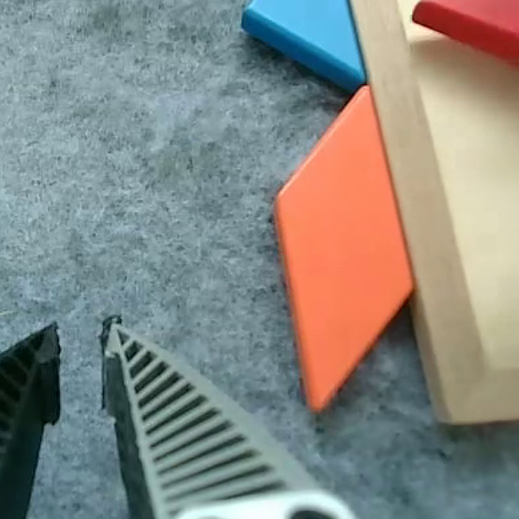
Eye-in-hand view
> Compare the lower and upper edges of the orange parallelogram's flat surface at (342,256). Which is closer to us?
Lower
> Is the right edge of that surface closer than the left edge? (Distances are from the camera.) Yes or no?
No
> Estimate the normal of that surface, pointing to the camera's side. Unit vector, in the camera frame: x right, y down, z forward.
(0.09, -0.20, -0.97)
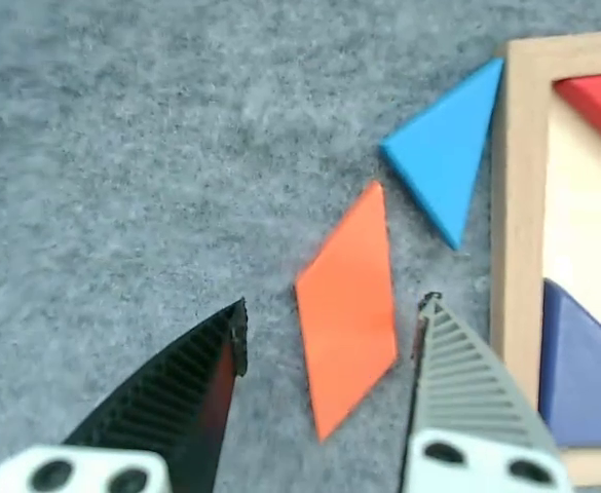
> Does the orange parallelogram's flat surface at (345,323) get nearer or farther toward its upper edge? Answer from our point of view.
Nearer
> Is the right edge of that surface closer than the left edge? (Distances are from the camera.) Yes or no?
No
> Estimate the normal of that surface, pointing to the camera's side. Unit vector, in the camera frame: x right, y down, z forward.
(0.12, 0.17, -0.98)
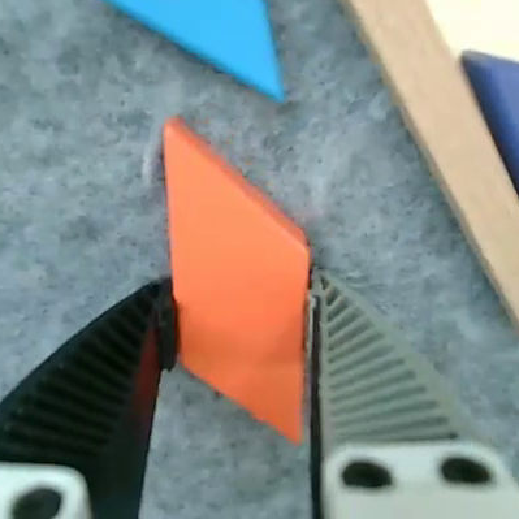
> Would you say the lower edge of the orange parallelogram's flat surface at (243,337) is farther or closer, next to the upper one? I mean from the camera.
Farther
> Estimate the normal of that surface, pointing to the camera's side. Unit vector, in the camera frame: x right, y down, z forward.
(-0.09, 0.45, -0.89)
